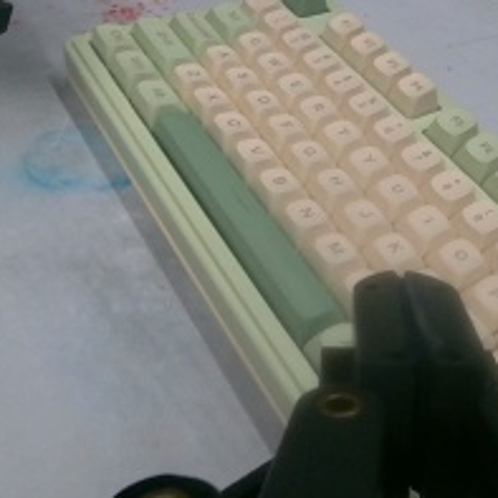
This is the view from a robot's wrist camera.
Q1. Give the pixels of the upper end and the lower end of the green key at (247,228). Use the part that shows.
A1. (163,111) and (323,334)

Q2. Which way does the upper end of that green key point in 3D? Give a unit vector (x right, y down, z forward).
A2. [-0.45, -0.66, 0.60]

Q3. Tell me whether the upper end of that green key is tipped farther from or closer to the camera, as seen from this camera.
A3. Farther

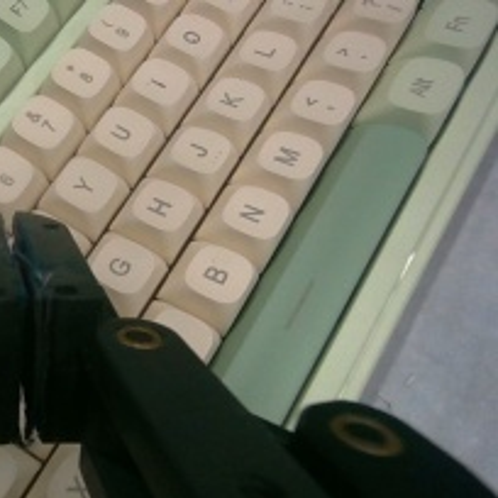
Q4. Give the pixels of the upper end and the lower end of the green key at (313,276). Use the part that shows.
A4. (396,126) and (242,406)

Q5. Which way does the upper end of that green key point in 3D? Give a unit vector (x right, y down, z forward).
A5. [0.40, -0.75, 0.53]

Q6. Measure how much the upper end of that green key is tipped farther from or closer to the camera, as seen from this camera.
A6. Farther by 34°

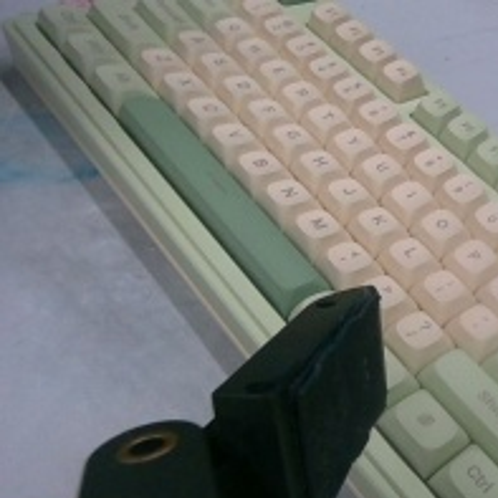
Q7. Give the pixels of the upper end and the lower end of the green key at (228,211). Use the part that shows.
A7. (131,100) and (309,304)

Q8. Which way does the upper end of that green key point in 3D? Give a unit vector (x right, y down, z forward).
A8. [-0.47, -0.61, 0.64]

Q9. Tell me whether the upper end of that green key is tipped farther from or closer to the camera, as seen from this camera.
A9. Farther

